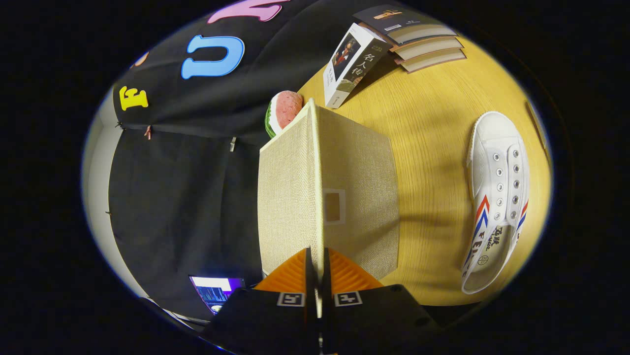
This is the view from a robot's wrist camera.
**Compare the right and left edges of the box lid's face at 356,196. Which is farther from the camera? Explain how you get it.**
Normal (right, down, forward): (0.59, -0.17, -0.79)
Result: The right edge

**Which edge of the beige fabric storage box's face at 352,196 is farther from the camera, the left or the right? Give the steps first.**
Normal (right, down, forward): (0.59, -0.17, -0.79)
Result: The right edge

